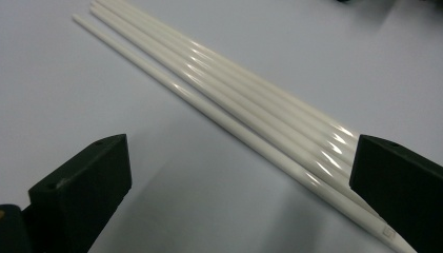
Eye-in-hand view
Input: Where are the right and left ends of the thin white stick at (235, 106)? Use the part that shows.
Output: (377, 210) and (93, 4)
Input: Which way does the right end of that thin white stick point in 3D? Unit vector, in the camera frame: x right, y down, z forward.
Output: [0.78, 0.59, -0.21]
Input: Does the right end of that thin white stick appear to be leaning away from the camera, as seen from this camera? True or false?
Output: false
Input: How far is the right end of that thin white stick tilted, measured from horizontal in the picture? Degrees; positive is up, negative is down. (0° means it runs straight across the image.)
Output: -36
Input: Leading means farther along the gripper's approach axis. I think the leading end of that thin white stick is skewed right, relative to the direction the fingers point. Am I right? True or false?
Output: false
